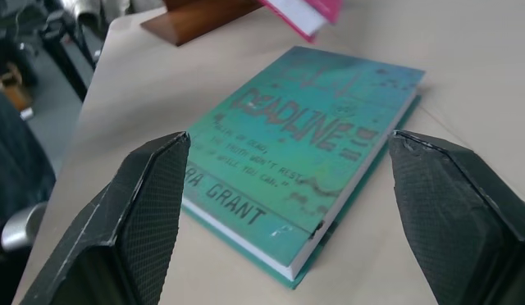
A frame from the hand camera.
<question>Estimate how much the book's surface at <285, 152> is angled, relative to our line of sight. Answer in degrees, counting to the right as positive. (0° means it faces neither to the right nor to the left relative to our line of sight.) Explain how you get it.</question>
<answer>Normal (right, down, forward): (-0.20, -0.70, -0.69)
Result: -12</answer>
